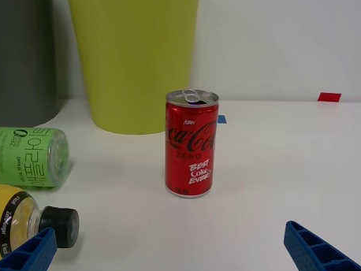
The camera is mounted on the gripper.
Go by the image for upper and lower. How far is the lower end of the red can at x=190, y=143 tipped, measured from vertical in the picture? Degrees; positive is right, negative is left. -2
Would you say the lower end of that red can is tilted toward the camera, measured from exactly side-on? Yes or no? No.
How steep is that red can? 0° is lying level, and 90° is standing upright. 89 degrees.
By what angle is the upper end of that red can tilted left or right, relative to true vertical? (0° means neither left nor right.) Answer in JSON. {"direction": "none", "degrees": 0}
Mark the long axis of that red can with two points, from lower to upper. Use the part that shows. x=188, y=197 and x=192, y=89
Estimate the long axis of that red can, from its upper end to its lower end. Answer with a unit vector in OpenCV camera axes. x=-0.02, y=0.91, z=0.42
